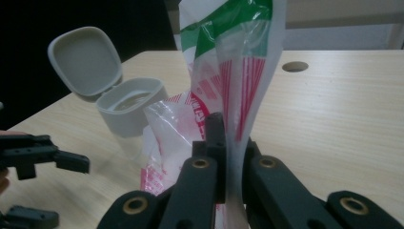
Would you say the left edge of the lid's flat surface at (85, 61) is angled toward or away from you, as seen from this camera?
toward
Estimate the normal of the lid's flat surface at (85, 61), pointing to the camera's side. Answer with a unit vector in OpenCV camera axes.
(0.85, 0.14, -0.51)
